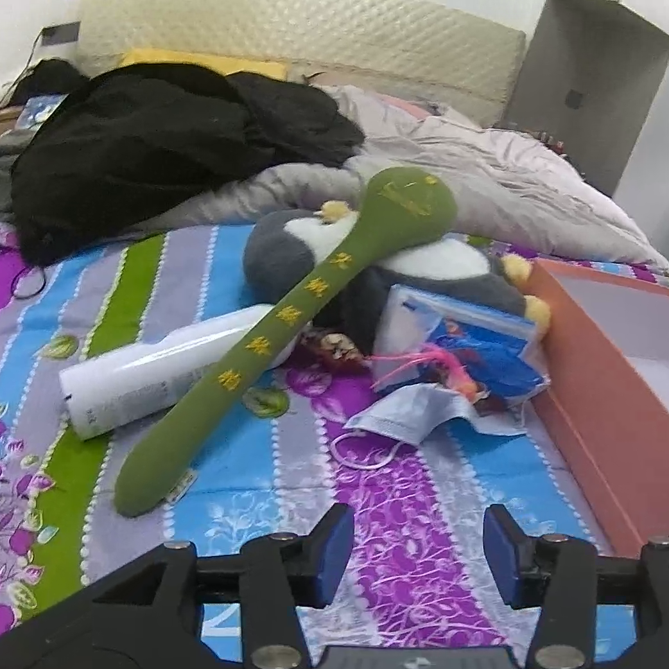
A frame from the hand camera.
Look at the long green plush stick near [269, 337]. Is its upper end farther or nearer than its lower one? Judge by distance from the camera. farther
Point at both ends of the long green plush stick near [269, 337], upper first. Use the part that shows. [436, 176] and [121, 514]
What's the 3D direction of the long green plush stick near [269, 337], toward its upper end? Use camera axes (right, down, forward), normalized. [0.57, -0.65, 0.51]
